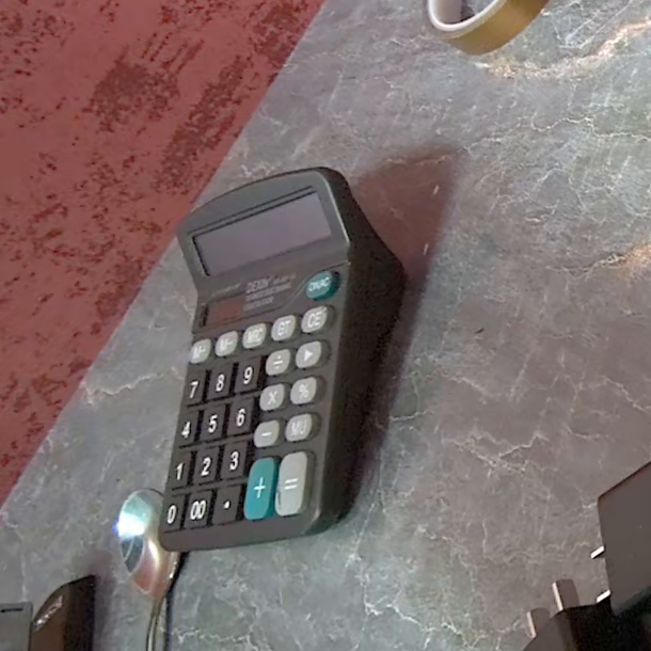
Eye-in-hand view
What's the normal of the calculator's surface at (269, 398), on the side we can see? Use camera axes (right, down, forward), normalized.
(-0.89, -0.14, -0.44)
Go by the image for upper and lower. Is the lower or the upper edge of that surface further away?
Upper
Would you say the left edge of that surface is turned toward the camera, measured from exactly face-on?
No
